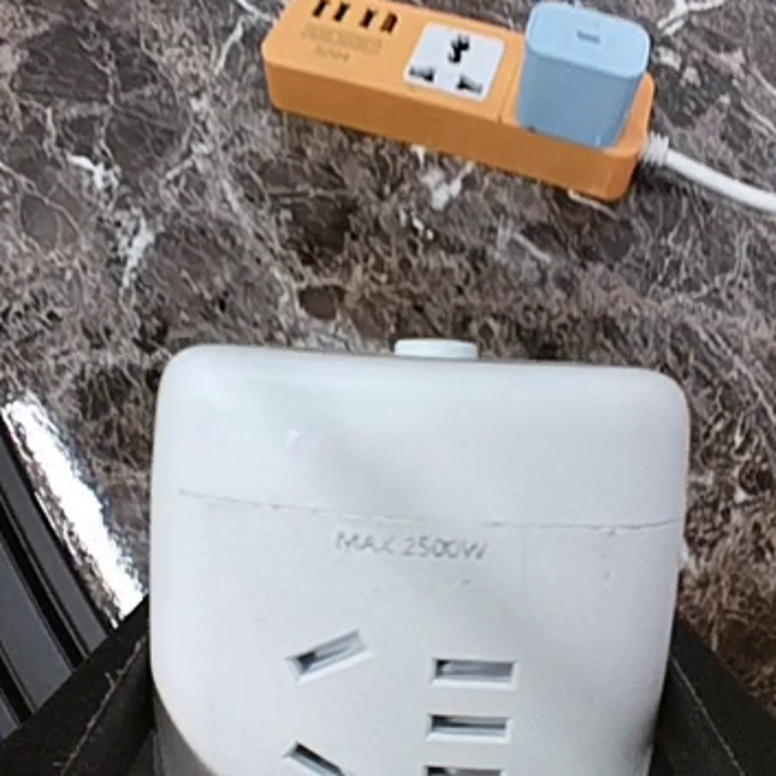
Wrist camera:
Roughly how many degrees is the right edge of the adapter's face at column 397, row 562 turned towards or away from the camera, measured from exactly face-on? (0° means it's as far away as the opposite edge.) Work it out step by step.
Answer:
Normal (right, down, forward): (-0.09, 0.05, -0.99)
Result: 5° towards the camera
